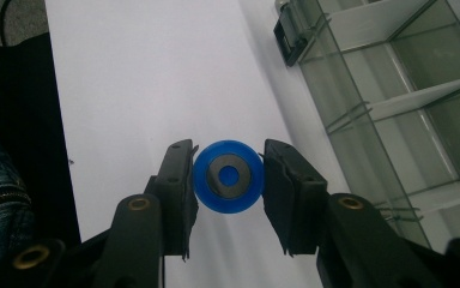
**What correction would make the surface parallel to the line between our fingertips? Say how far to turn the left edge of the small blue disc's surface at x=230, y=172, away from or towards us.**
Turn it away from us by 1 degree

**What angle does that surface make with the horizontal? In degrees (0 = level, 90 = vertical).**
5 degrees

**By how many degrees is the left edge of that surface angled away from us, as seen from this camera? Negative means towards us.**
-7

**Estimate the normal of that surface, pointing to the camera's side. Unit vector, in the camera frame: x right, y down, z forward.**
(0.12, -0.17, -0.98)

